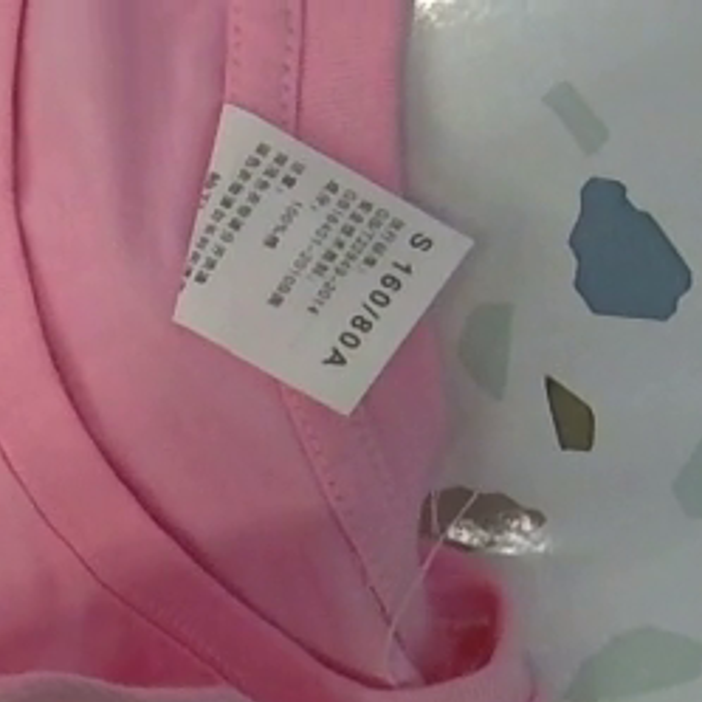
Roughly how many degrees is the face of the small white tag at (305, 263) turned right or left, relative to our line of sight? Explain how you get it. Normal (right, down, forward): x=-0.16, y=0.19, z=-0.97
Result: 11 deg left.
